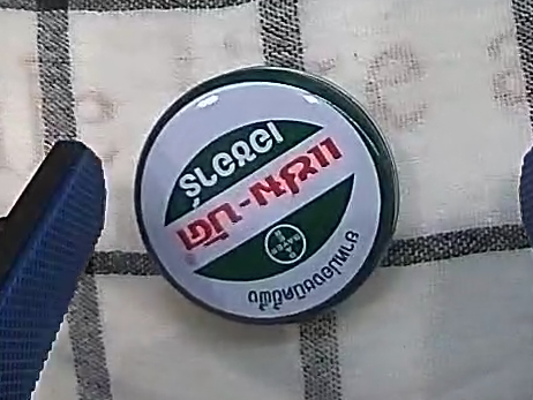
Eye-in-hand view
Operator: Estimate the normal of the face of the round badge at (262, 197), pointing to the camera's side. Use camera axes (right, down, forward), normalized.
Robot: (-0.15, 0.11, -0.98)
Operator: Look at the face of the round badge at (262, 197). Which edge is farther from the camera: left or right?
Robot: Left
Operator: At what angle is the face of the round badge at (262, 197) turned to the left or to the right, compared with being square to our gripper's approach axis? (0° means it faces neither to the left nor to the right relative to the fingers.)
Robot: 6 deg left
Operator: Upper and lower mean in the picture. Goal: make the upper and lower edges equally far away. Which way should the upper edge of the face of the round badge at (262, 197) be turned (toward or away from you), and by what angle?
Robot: Turn it 6 deg away from me
